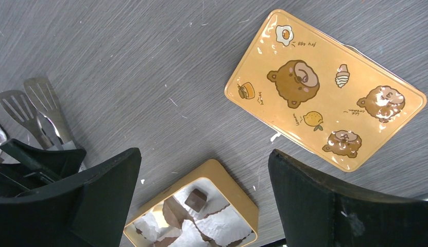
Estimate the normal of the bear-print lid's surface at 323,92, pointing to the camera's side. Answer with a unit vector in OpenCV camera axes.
[-0.24, 0.31, -0.92]
